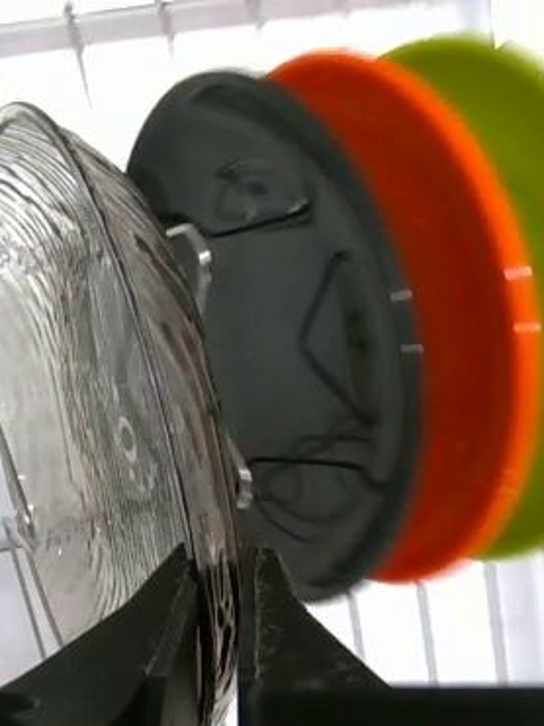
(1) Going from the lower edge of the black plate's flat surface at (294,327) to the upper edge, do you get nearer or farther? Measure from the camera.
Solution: Nearer.
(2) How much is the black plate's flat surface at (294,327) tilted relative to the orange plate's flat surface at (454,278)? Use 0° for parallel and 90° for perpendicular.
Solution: 4°.
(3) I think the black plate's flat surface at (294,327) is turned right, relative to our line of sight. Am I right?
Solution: Nope.
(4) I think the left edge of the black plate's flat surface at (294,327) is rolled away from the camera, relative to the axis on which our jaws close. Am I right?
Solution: Yep.
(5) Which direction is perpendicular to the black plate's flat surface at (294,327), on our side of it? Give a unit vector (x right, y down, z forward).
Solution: [-0.79, 0.20, -0.58]
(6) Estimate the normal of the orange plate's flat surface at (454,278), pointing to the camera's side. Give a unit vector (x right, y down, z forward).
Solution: [-0.83, 0.18, -0.52]
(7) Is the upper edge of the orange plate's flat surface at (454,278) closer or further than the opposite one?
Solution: Closer.
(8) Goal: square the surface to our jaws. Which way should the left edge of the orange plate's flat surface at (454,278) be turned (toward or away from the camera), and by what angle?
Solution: Turn it 57° toward the camera.
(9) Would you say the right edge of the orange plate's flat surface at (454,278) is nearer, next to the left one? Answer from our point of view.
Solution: Yep.
